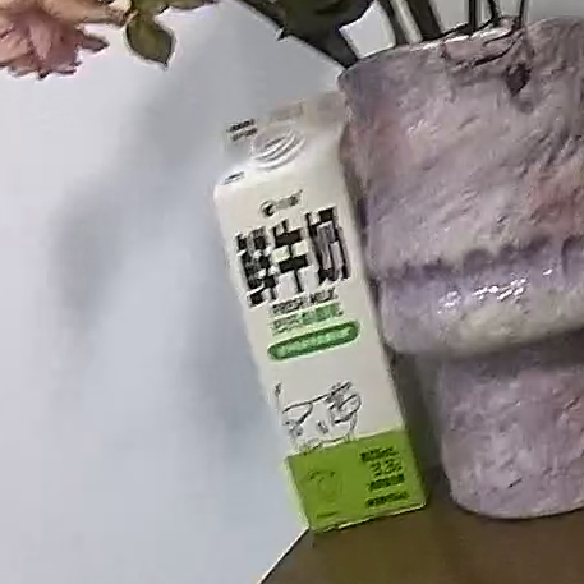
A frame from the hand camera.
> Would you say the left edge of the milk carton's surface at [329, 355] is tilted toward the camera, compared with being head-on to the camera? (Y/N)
N
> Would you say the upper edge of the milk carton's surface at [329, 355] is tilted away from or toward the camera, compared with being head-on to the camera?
toward the camera
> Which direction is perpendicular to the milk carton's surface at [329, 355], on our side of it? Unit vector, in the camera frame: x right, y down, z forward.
(-0.28, 0.20, -0.94)
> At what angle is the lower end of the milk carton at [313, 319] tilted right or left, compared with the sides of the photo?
14 degrees right
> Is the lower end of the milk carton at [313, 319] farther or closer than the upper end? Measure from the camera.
farther
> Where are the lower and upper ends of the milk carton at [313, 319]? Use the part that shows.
[373, 523] and [267, 113]
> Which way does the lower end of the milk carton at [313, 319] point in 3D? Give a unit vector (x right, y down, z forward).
(0.29, 0.95, 0.11)
